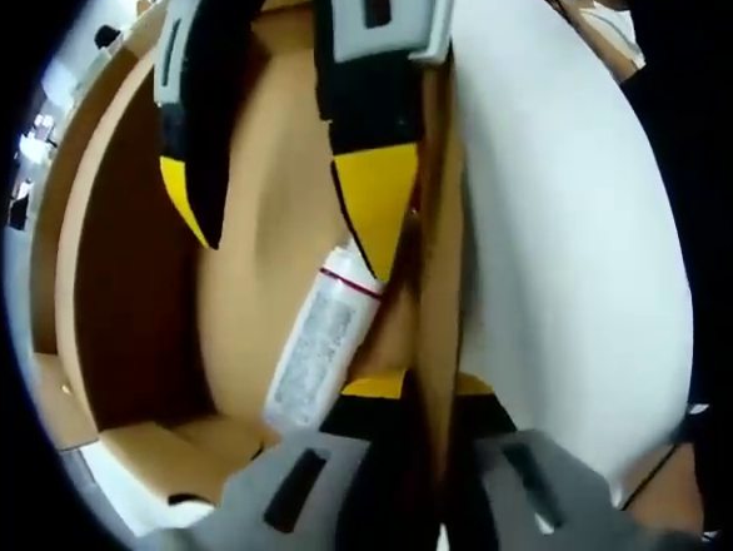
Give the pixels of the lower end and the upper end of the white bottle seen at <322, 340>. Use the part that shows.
<287, 435> and <363, 245>
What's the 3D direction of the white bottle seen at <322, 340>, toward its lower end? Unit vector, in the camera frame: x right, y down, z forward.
[-0.40, 0.91, -0.10]
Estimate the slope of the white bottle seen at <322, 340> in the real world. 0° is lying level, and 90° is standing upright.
3 degrees
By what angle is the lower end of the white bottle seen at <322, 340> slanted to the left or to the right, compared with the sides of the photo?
22 degrees to the left
